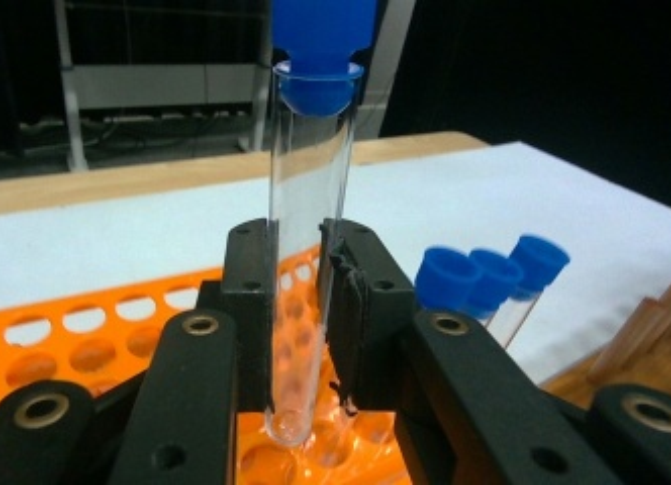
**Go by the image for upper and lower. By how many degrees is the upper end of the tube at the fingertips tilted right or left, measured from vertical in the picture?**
right by 4°

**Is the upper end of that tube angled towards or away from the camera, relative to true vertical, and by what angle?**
away by 1°

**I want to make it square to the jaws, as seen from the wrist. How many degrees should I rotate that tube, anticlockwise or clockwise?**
0°

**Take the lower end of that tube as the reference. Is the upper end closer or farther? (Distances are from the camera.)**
closer

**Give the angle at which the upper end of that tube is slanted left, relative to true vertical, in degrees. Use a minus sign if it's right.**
7

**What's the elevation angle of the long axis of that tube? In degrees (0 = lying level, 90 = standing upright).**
83°

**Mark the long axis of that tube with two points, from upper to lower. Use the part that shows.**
(316,64) and (288,445)

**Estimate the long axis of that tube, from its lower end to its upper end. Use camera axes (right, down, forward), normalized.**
[0.10, -0.85, -0.52]

